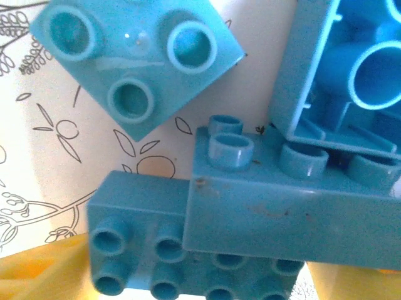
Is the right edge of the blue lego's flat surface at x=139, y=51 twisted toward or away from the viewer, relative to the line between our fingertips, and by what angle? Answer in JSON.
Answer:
{"direction": "toward", "degrees": 1}
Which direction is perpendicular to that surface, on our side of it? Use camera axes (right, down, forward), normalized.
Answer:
(-0.03, 0.38, -0.92)
